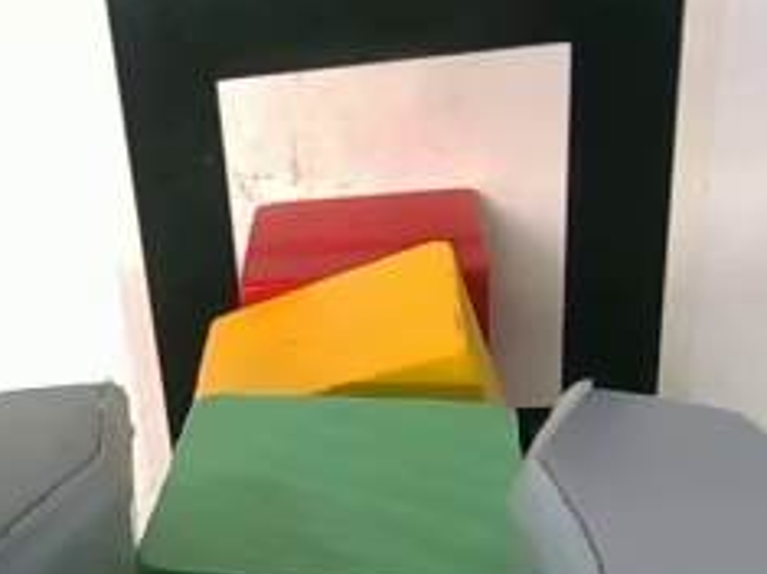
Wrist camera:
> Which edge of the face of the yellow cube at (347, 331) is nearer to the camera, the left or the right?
Right
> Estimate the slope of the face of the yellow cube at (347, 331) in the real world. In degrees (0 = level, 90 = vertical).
82 degrees
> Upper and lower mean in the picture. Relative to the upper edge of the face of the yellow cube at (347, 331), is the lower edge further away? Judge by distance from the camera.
No
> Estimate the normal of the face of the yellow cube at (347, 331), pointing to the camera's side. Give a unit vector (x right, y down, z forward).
x=-0.31, y=-0.82, z=-0.48
